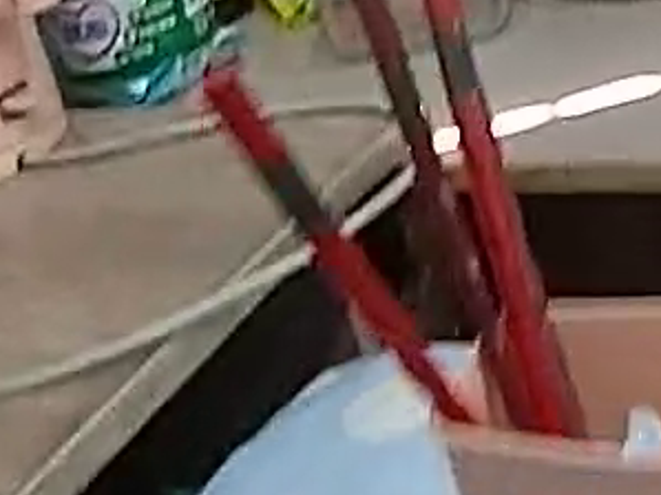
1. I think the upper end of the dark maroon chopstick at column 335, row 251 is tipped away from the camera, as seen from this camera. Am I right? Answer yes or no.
no
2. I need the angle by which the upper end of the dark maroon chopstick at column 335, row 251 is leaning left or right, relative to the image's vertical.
left by 36°
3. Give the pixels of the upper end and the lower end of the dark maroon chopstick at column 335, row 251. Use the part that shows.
column 208, row 70 and column 468, row 428
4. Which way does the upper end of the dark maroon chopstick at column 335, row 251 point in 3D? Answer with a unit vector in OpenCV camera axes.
(-0.51, -0.69, -0.51)
